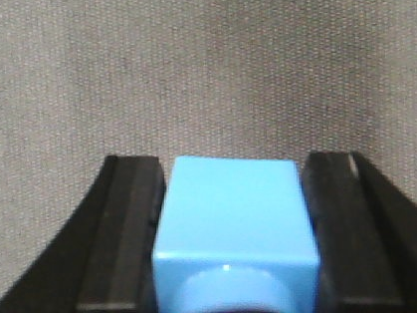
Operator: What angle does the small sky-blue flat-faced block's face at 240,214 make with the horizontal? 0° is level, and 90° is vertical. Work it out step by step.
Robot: Normal (right, down, forward): (0.03, -0.88, -0.47)
Up: (-0.15, 0.25, -0.96)
Result: 77 deg.
